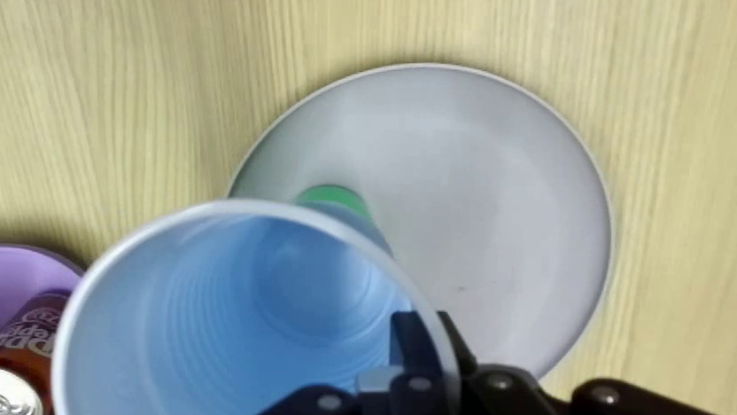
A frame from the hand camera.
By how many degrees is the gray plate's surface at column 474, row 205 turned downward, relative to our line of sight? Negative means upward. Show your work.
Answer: Normal (right, down, forward): (0.02, 0.33, -0.94)
Result: 19
